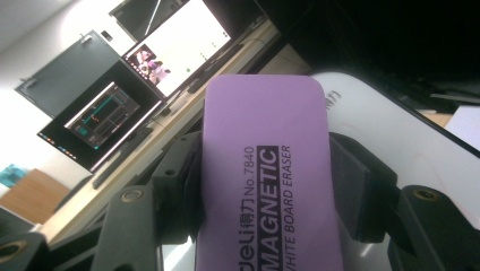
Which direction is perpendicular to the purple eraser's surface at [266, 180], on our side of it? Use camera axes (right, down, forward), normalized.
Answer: [-0.05, -0.26, -0.96]
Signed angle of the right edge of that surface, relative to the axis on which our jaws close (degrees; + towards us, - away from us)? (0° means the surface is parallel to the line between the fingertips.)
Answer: 3
